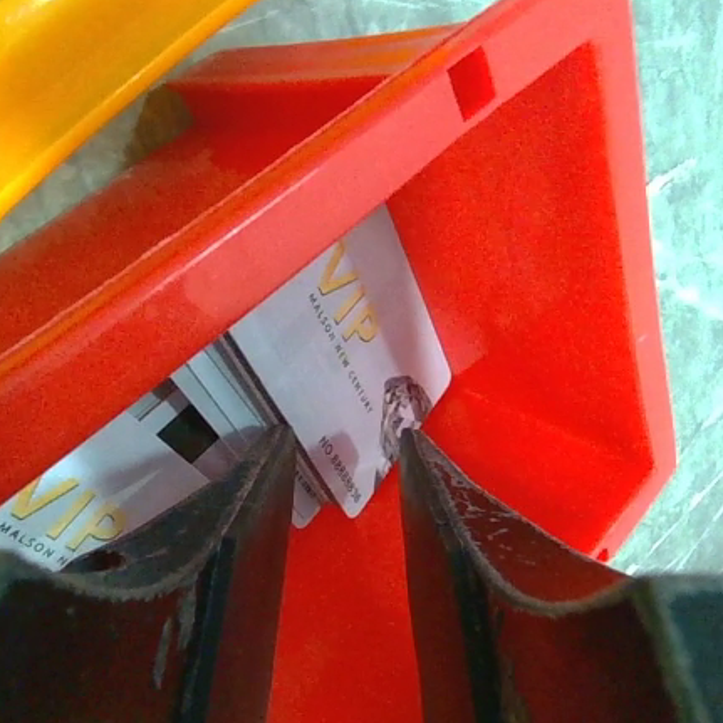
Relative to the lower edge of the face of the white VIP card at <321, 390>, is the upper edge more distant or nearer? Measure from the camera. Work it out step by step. Normal (right, down, forward): [0.78, 0.14, -0.60]
Result: nearer
